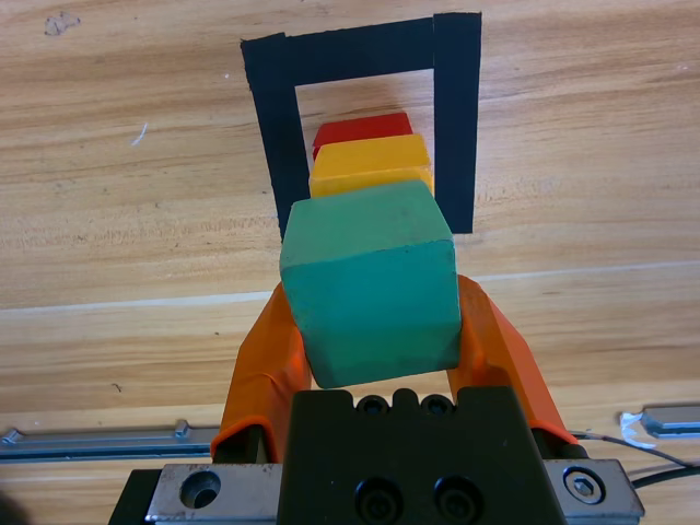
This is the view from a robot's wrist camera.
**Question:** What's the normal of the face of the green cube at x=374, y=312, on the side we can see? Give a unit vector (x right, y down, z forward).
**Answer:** [0.02, 0.48, -0.88]

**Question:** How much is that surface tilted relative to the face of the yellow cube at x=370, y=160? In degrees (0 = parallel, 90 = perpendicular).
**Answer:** 86°.

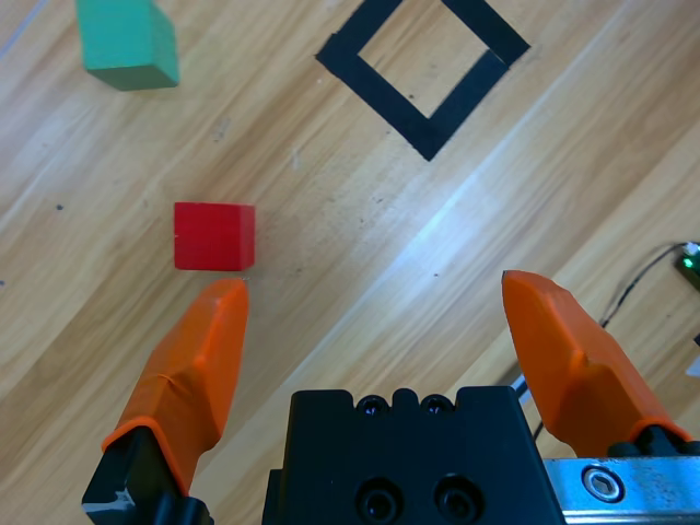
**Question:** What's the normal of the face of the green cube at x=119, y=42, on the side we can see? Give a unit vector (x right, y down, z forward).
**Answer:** [0.02, 0.11, -0.99]

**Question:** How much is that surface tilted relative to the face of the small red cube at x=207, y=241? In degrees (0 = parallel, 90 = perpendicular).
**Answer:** 1°.

